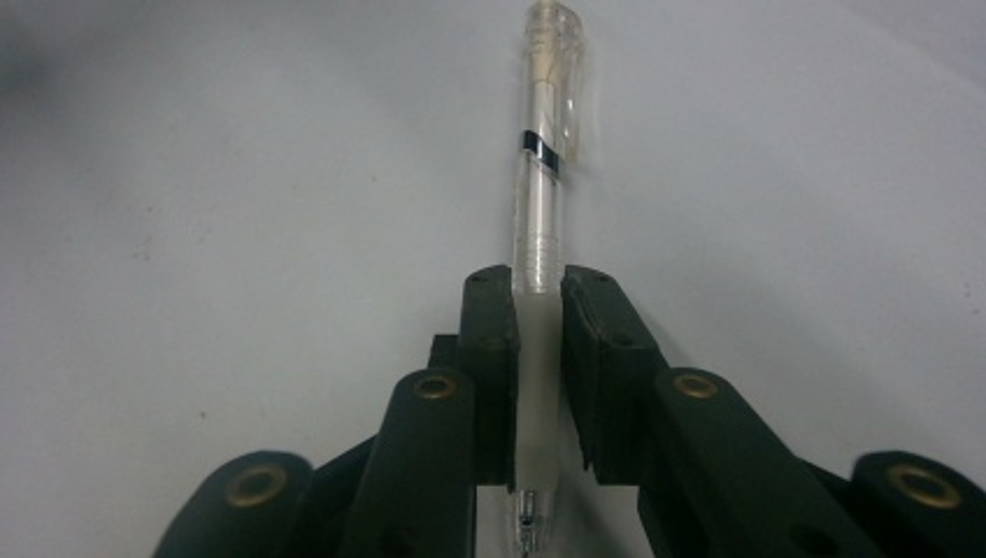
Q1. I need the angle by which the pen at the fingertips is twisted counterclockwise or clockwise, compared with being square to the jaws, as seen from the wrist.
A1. CW by 5°

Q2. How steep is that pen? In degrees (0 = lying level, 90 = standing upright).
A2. 1°

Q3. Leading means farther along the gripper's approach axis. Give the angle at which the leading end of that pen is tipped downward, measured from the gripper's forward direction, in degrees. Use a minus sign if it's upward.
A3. -52

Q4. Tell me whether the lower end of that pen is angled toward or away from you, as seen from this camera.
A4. toward

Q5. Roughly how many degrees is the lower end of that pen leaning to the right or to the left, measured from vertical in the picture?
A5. left by 2°

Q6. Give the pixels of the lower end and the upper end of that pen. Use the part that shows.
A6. (528, 557) and (552, 1)

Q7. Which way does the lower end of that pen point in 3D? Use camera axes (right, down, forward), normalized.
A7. (-0.07, 0.94, -0.34)

